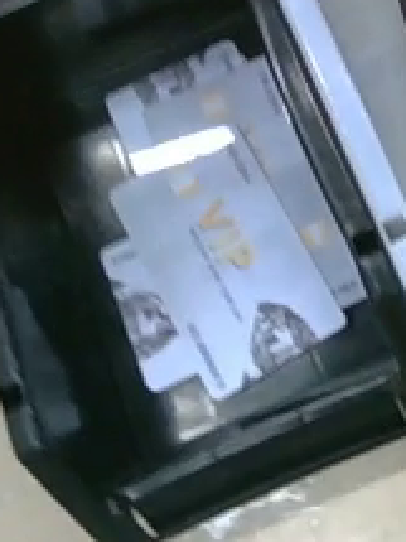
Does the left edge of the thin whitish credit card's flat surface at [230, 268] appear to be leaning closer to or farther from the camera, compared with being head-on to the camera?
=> Farther.
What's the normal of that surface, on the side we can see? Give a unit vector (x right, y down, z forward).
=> [-0.21, -0.11, -0.97]
